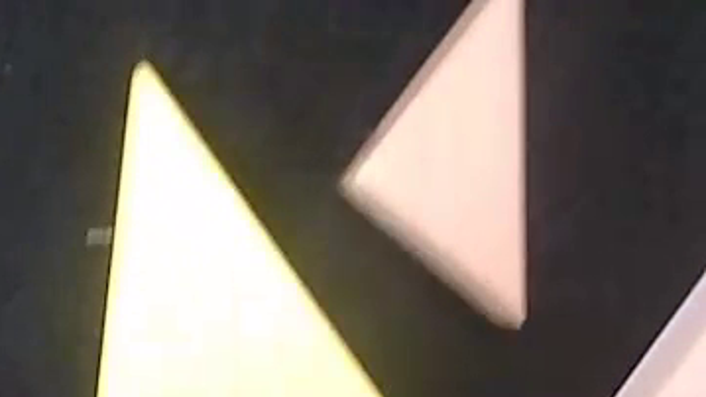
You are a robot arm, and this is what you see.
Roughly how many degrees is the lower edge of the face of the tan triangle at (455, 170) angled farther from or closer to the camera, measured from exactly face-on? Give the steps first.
Normal (right, down, forward): x=0.35, y=0.06, z=-0.93
Result: Farther by 3 degrees.

